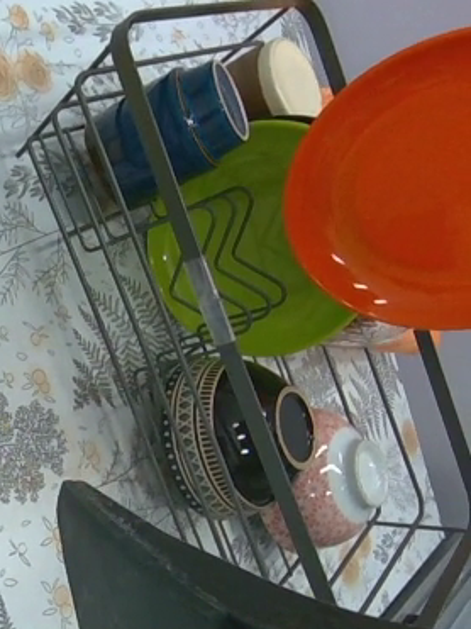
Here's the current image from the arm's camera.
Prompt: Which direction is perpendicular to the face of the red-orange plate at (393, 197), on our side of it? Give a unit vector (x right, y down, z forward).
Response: x=-0.11, y=0.42, z=-0.90

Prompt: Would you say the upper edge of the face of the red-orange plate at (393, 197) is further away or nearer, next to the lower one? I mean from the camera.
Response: Nearer

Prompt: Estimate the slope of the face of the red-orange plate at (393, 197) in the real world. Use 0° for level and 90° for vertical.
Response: 77°

